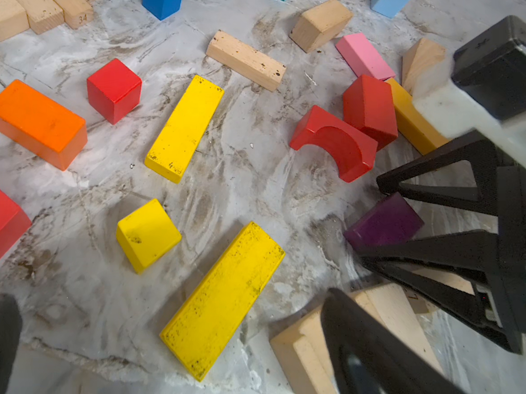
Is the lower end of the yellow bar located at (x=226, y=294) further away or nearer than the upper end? Nearer.
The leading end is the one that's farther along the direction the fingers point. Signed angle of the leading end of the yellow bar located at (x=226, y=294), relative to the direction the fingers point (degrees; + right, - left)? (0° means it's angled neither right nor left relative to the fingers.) 45
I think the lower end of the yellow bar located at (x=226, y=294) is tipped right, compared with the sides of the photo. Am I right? No.
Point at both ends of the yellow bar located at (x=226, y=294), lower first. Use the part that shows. (x=180, y=362) and (x=267, y=233)
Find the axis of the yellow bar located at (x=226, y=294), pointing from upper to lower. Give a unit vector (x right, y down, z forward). (-0.52, 0.67, -0.53)
